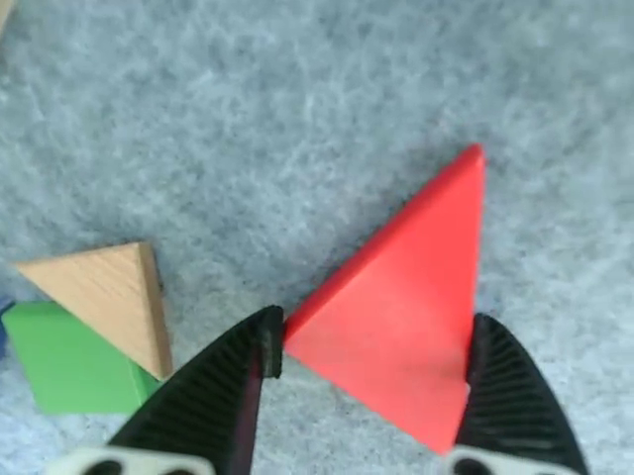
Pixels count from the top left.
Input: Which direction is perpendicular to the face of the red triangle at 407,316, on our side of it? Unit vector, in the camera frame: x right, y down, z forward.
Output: x=-0.10, y=0.46, z=-0.88
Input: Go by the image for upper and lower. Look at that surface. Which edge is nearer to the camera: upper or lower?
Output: Upper.
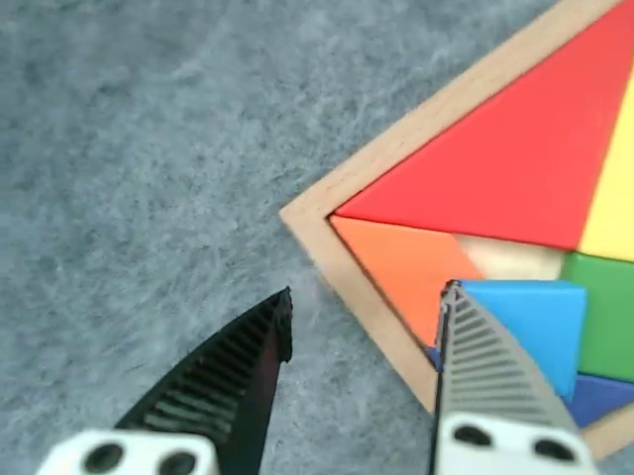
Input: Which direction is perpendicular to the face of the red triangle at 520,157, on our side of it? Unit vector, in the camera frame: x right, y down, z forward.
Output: x=-0.14, y=0.19, z=-0.97
